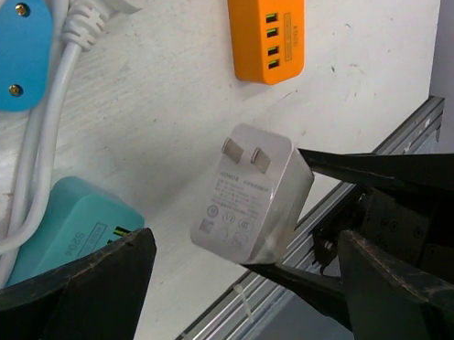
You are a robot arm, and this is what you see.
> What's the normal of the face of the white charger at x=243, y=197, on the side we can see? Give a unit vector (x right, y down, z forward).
(-0.28, -0.30, -0.91)
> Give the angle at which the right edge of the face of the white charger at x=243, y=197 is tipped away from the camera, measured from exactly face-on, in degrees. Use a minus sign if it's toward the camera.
-14
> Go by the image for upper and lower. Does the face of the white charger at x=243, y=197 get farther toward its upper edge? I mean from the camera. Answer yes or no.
yes
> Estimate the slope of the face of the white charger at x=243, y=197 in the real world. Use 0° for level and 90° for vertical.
69°
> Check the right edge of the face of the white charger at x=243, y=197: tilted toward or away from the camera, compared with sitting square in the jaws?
toward the camera
